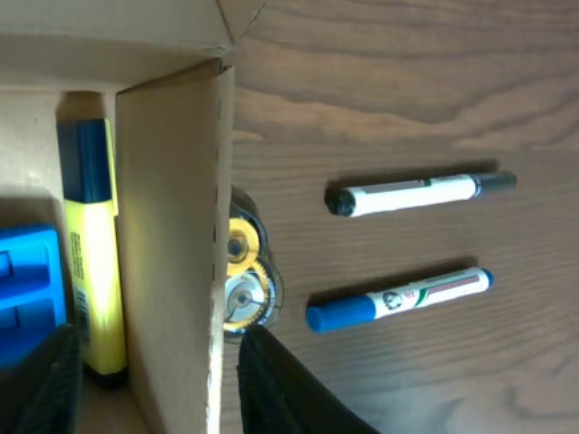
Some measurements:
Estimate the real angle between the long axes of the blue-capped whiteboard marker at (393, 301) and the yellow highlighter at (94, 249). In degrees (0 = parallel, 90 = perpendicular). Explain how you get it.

Ends: right (492, 276); left (307, 322)
Axis, left to right (right, down, forward): x=0.82, y=-0.14, z=0.55
Other ends: upper (85, 121); lower (104, 385)
Other axis, lower to upper: x=0.01, y=-0.98, z=-0.20
Result: 88°

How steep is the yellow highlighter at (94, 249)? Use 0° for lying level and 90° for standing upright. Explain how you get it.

Ends: lower (104, 385); upper (85, 121)
Axis, upper to lower (right, down, forward): x=-0.01, y=0.98, z=0.20
Up: x=0.59, y=0.19, z=-0.78
Result: 2°

